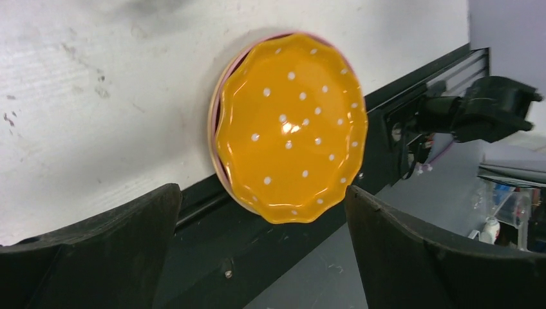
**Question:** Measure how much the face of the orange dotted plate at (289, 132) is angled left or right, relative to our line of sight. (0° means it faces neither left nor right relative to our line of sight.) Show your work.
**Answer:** Normal (right, down, forward): [0.54, 0.10, -0.83]
Result: right by 36 deg

